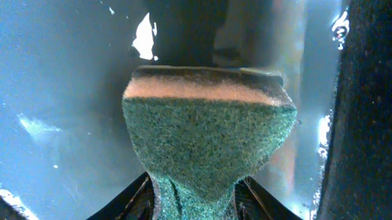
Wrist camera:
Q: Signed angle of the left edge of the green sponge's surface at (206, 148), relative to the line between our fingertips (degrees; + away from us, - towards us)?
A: 2
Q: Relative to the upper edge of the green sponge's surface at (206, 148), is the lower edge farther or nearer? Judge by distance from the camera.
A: Farther
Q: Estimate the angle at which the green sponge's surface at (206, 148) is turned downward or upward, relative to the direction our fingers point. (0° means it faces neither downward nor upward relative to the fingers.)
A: 2 deg down
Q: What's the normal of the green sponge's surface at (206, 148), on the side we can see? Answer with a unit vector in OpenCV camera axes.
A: x=-0.03, y=0.45, z=-0.89
